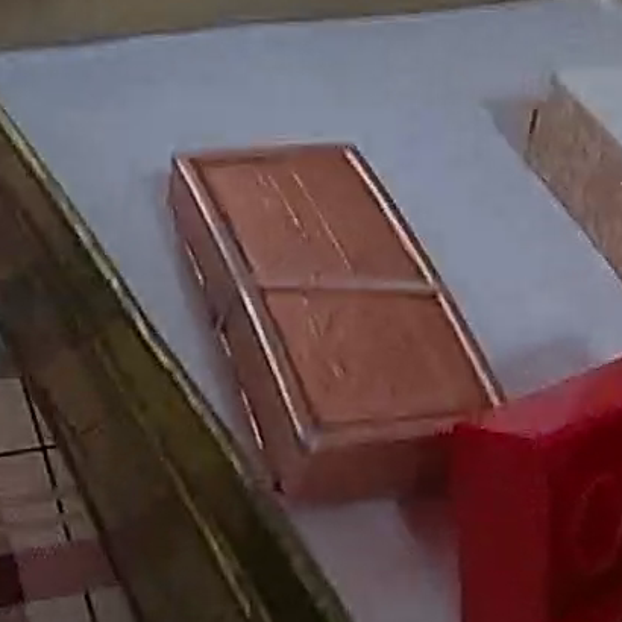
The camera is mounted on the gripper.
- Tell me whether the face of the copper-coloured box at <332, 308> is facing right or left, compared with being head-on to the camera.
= Right
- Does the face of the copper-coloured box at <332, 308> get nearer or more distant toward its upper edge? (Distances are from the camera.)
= More distant
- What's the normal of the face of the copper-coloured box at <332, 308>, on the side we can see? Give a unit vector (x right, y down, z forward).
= (0.21, -0.73, -0.65)
